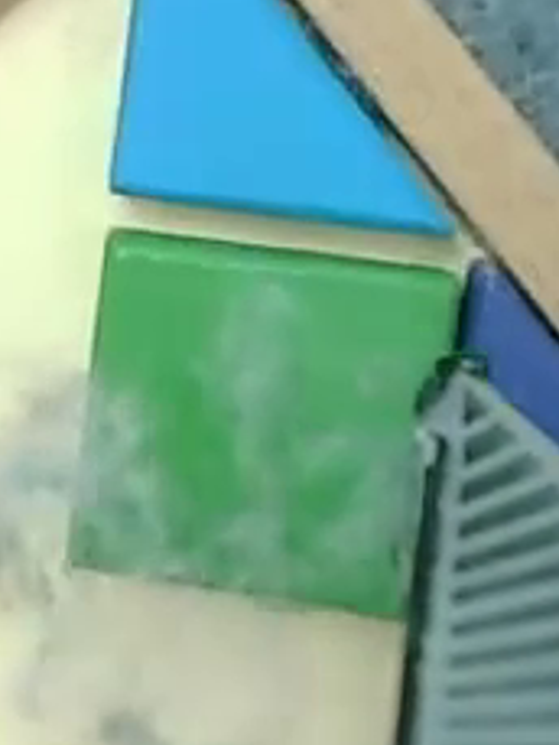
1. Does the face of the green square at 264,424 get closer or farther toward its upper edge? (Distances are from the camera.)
closer
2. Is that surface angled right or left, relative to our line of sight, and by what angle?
0 deg
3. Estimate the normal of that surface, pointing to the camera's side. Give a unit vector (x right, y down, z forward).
(0.02, 0.20, -0.98)
